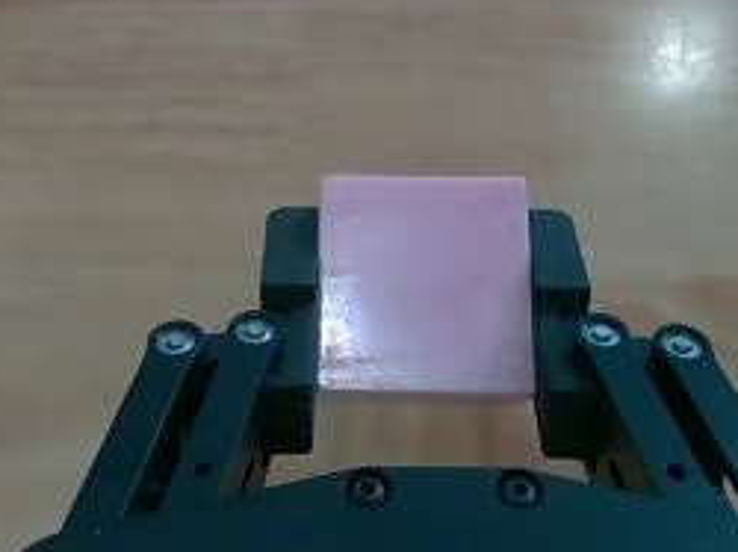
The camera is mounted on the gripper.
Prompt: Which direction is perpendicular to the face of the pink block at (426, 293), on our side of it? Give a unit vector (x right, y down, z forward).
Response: (-0.03, -0.37, -0.93)

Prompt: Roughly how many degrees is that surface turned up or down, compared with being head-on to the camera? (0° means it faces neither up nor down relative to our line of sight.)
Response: 21° up.

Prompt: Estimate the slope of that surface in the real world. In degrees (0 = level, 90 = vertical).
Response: 3°.

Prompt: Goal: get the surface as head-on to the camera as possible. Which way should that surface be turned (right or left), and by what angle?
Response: 0°.

